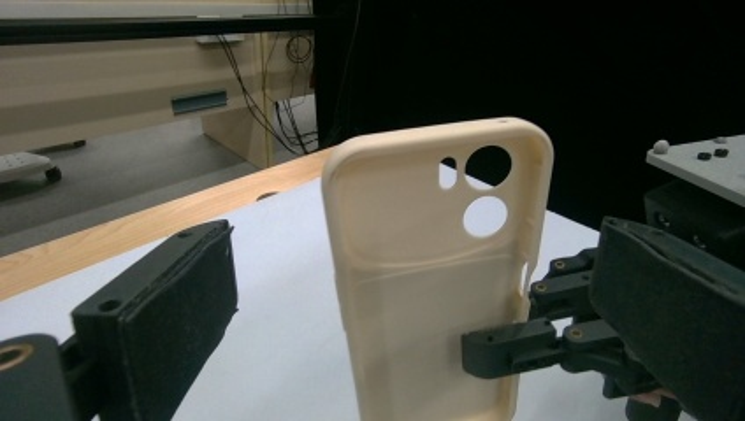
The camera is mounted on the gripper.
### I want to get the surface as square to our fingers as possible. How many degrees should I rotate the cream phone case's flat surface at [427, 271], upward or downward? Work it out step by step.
Normal (right, down, forward): x=0.19, y=0.42, z=-0.89
Fingers: x=0.00, y=-0.30, z=0.95
Result: Turn it up by 8 degrees

